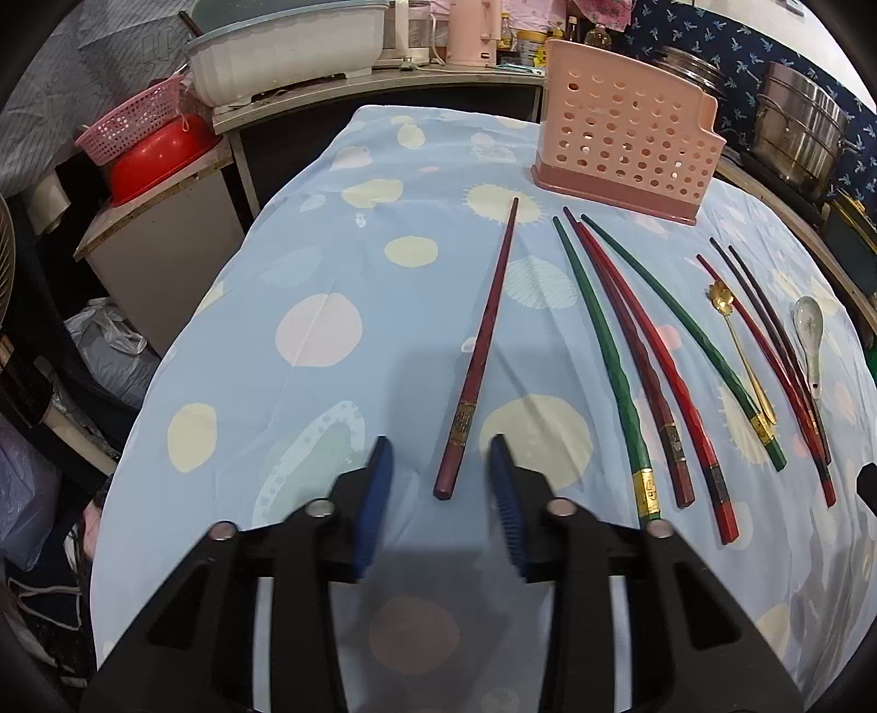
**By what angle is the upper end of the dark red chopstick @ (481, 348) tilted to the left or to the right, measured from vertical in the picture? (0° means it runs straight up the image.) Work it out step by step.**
Ends: upper (516, 197); lower (440, 499)
Result: to the right by 14 degrees

